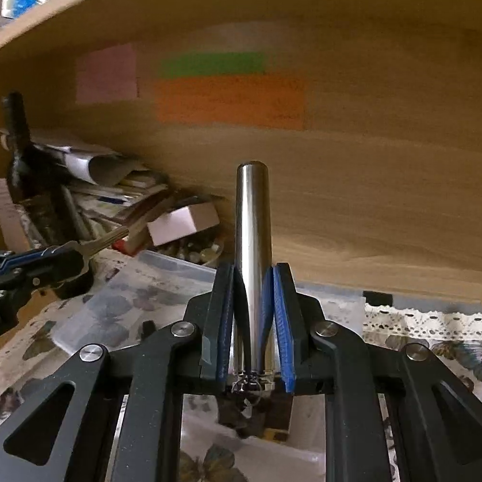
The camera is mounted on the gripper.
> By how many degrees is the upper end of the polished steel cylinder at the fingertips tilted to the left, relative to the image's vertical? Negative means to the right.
0
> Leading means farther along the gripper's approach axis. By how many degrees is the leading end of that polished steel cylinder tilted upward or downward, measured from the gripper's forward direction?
upward by 39°
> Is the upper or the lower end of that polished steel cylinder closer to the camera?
the lower end
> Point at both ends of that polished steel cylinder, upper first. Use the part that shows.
252,161 and 254,384
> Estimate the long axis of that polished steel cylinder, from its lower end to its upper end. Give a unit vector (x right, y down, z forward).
x=0.01, y=-0.88, z=0.47
